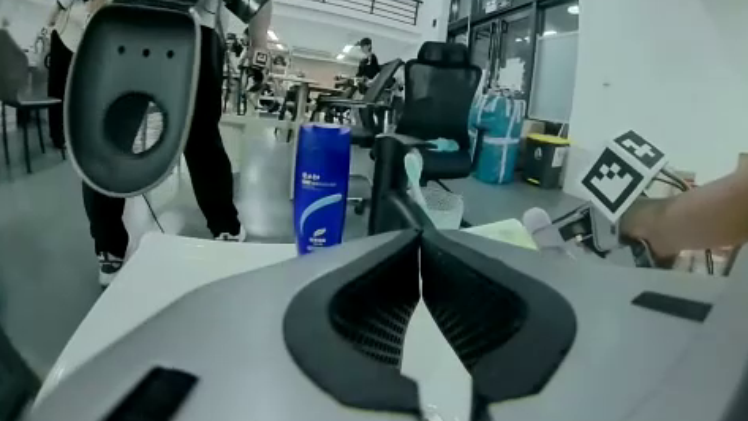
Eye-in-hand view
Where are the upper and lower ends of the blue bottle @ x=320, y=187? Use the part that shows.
x=325, y=124 and x=317, y=254
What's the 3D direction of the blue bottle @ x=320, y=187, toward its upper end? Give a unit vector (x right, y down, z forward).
[0.11, -0.87, -0.49]
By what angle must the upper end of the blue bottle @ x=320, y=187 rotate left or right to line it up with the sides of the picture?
Turn it left by 4 degrees
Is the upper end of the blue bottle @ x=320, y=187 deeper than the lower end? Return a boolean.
False
